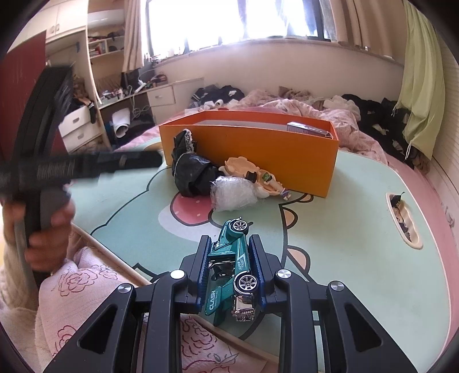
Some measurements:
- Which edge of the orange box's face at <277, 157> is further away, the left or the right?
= left
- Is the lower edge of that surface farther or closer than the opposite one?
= farther
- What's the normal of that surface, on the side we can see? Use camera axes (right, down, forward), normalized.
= (-0.43, 0.51, -0.75)
